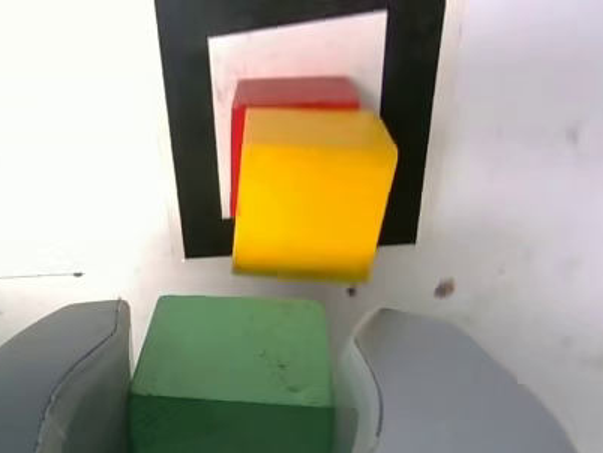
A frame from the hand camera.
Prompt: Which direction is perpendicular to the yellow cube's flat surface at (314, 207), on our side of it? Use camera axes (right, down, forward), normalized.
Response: x=0.05, y=0.33, z=-0.94

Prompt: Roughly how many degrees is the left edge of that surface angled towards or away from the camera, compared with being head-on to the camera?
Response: 4 deg towards the camera

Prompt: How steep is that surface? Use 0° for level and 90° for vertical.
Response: 5 deg

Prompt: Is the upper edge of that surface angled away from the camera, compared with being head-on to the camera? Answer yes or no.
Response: no

